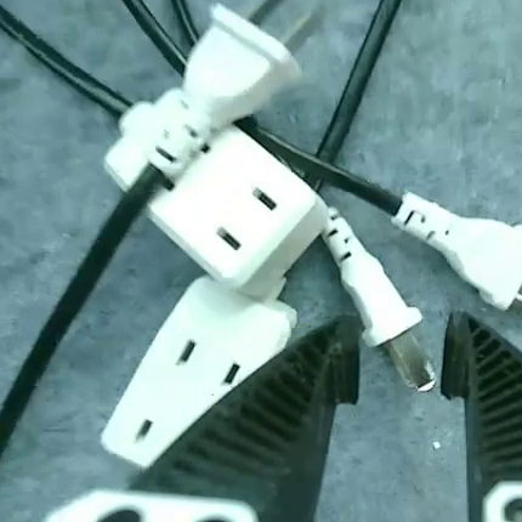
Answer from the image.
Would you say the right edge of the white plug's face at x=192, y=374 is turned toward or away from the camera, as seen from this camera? toward
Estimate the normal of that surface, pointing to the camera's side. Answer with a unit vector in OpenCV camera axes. (-0.17, -0.03, -0.99)
